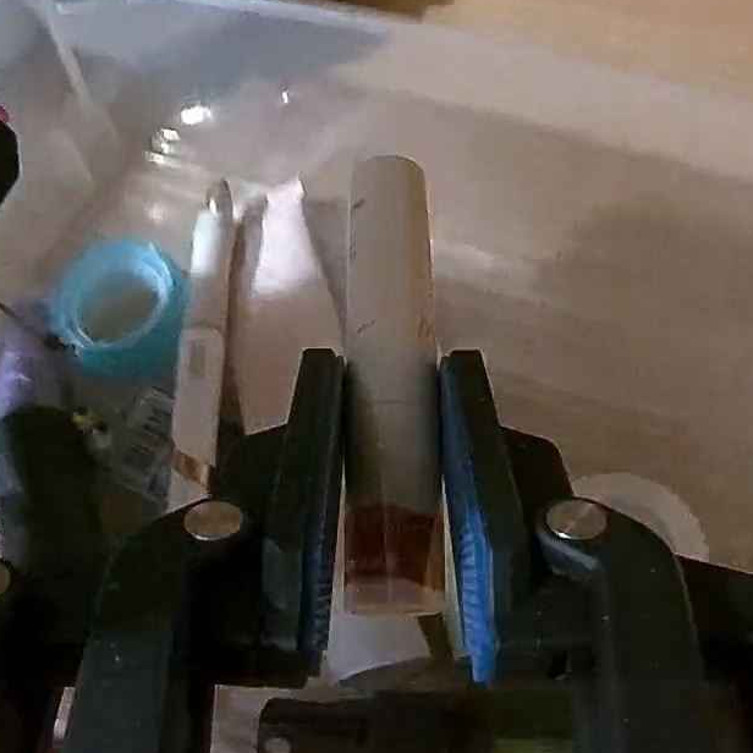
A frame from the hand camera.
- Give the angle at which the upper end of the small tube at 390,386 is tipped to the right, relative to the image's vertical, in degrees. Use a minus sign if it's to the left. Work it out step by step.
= Ends: upper 387,156; lower 394,614
Result: -1
